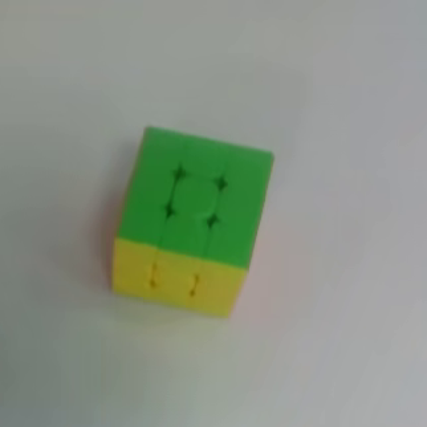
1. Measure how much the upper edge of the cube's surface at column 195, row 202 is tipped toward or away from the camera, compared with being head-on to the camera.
away by 30 degrees
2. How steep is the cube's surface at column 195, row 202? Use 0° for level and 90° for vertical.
1 degree
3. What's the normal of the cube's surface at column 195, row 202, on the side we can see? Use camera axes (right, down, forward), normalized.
(0.16, -0.48, -0.86)
